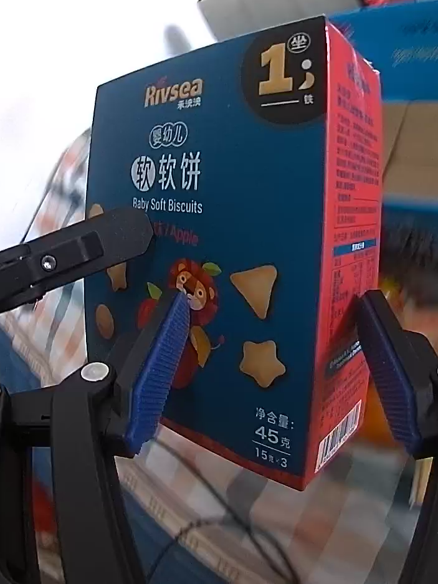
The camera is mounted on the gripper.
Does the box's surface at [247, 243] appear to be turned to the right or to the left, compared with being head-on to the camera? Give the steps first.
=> Normal (right, down, forward): (-0.65, 0.16, -0.75)
Result: Left
